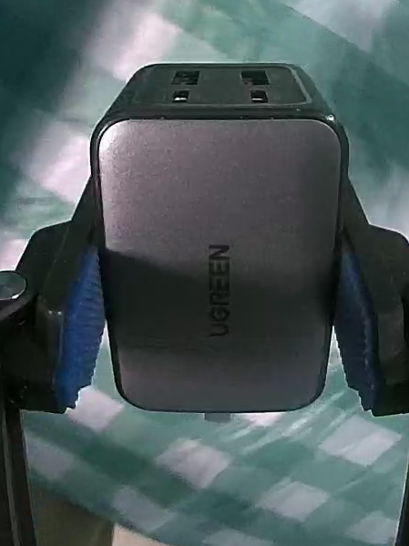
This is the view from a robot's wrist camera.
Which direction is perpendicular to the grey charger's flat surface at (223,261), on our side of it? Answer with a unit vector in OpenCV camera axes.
(0.00, 0.44, -0.90)

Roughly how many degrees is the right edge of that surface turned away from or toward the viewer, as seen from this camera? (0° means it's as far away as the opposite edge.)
away from the viewer by 2°

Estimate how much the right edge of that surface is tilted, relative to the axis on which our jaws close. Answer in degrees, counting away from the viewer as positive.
1

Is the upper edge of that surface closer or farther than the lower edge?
closer

